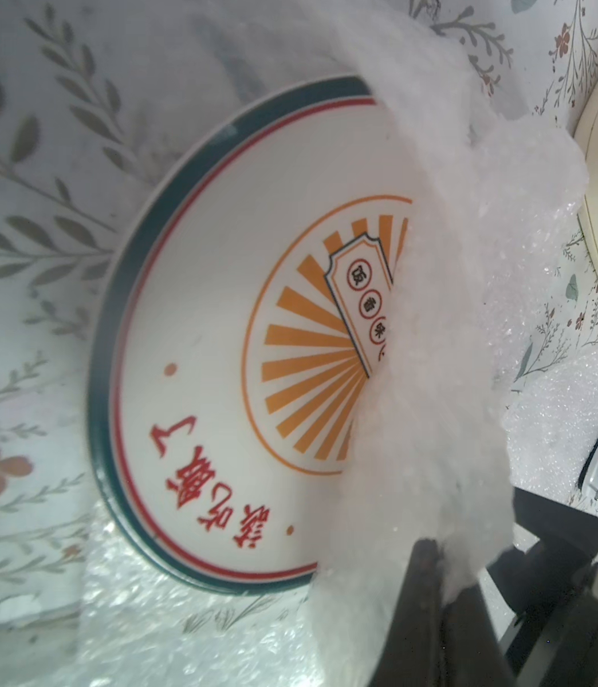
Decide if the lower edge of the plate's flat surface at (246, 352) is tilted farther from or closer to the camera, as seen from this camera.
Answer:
farther
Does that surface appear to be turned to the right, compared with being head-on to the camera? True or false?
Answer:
true
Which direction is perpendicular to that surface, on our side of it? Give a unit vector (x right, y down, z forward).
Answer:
[0.43, 0.31, -0.85]
